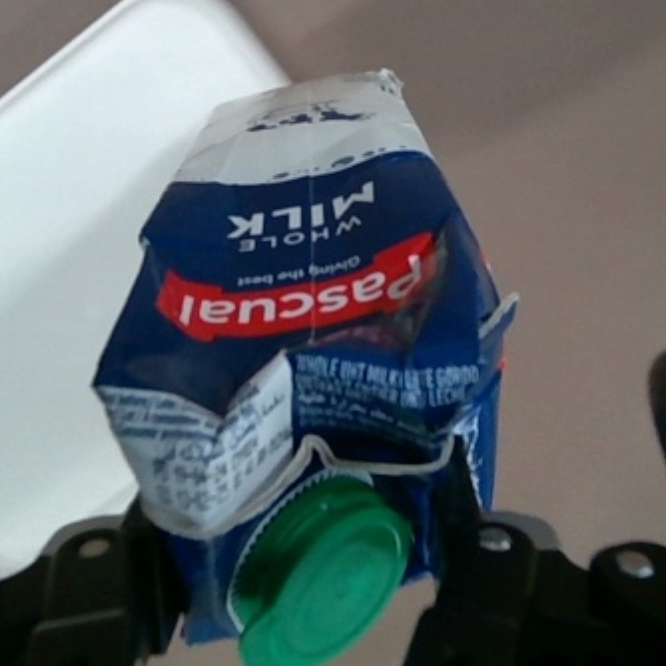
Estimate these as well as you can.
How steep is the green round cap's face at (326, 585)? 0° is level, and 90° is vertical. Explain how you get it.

Normal (right, down, forward): (0.41, 0.39, -0.83)
Up: (0.11, 0.49, -0.87)
Result: 18°

